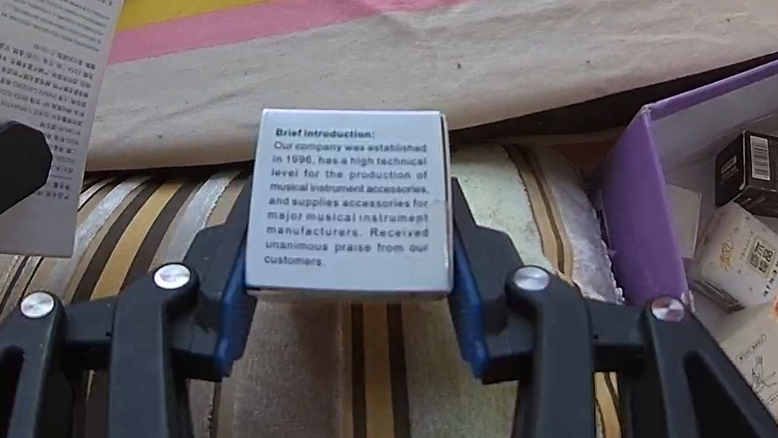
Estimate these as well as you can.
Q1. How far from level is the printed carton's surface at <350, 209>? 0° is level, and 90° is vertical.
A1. 7°

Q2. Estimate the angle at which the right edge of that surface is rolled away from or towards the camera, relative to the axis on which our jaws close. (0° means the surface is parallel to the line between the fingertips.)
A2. 2° towards the camera

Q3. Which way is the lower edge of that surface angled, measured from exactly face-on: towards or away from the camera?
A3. Towards the camera

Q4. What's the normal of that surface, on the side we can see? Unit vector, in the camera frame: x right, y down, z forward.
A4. x=0.04, y=-0.24, z=-0.97

